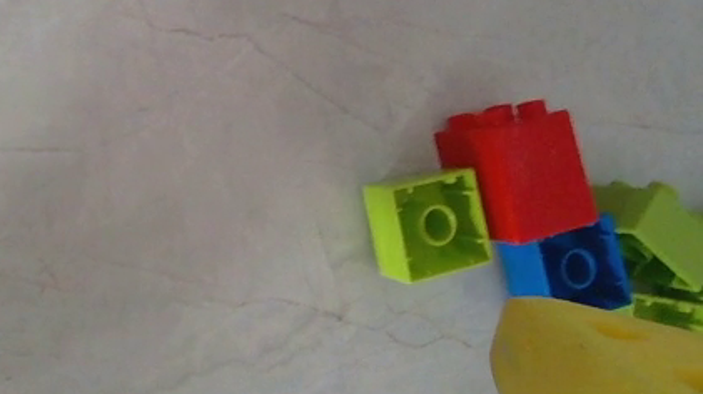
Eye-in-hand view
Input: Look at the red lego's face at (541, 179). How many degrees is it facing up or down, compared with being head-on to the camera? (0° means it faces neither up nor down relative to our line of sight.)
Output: 0 degrees
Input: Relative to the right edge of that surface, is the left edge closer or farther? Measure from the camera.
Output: closer
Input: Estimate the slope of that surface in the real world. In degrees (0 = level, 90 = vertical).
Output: 0 degrees
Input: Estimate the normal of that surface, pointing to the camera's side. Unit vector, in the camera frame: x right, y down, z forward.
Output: [0.44, 0.04, -0.90]
